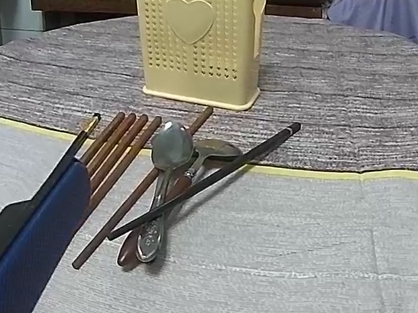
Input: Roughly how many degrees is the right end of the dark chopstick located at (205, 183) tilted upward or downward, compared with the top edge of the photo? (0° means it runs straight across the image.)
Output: 31 degrees upward.
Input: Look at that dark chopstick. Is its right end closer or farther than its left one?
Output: Farther.
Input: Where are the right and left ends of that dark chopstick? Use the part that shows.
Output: (300, 124) and (108, 238)
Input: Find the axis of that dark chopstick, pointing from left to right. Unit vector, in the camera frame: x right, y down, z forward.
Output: (0.70, -0.39, 0.60)
